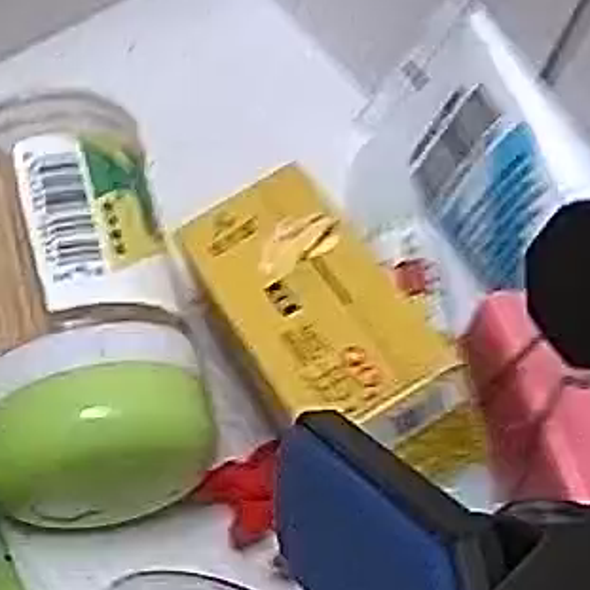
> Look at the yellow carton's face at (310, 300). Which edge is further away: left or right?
the left edge
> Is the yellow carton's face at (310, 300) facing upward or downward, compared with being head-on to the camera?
upward
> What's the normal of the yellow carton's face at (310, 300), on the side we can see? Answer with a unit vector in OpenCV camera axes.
x=-0.26, y=-0.66, z=-0.70
